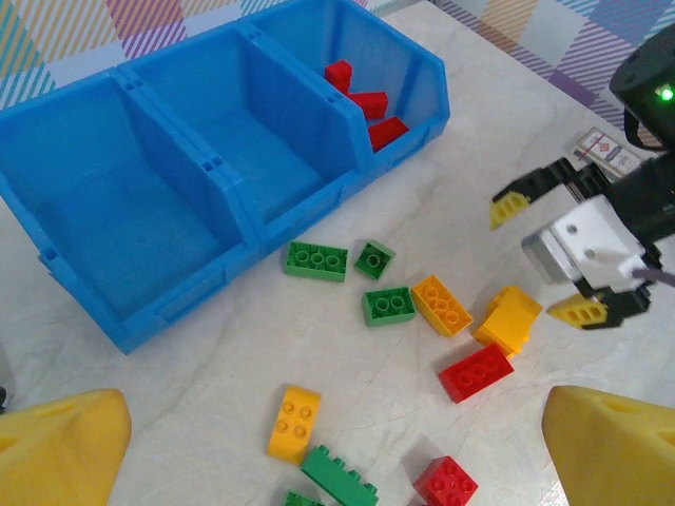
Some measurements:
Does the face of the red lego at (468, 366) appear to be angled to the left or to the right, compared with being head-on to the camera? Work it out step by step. Normal (right, down, forward): x=0.09, y=-0.46, z=-0.88
Result: Right.
